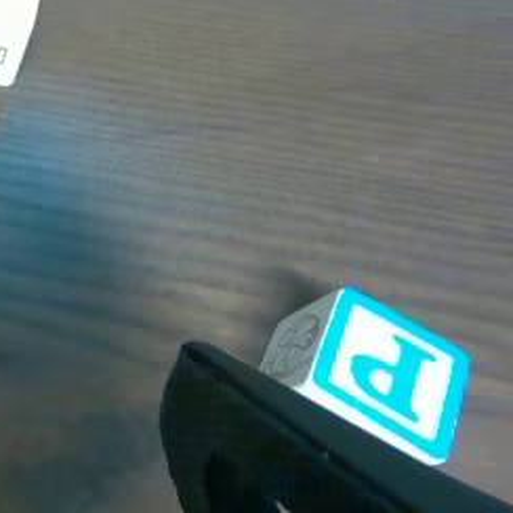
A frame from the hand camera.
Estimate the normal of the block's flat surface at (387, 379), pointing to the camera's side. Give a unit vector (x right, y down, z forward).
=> [0.45, -0.38, -0.81]
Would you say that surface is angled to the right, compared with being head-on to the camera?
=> Yep.
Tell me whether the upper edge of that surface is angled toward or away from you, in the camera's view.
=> Away.
